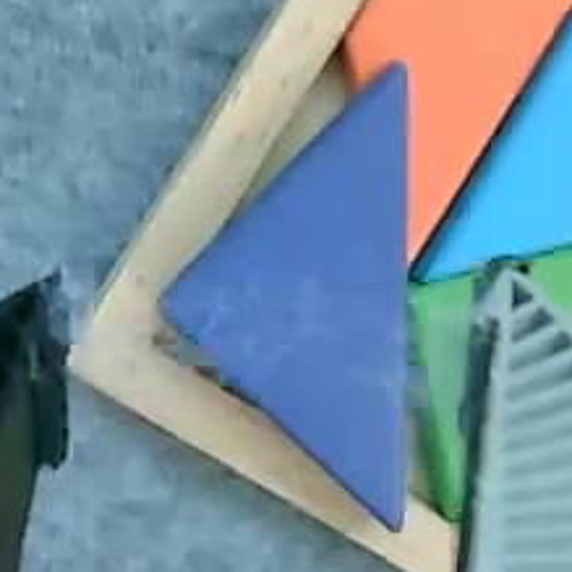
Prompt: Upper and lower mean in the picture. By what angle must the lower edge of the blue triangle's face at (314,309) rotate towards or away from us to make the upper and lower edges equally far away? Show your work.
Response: Normal (right, down, forward): x=0.09, y=0.11, z=-0.99
Result: turn it towards us by 7°

